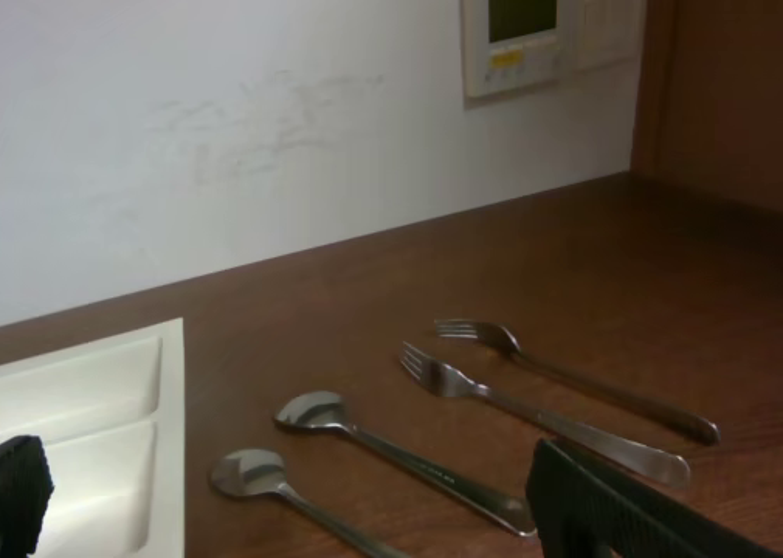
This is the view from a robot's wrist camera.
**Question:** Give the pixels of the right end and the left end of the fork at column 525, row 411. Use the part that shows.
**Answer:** column 689, row 479 and column 398, row 359

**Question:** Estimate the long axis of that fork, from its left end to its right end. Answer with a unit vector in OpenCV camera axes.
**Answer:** (0.80, 0.22, -0.56)

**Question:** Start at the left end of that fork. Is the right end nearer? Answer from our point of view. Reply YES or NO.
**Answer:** YES

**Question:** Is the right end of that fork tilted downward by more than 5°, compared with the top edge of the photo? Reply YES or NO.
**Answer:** YES

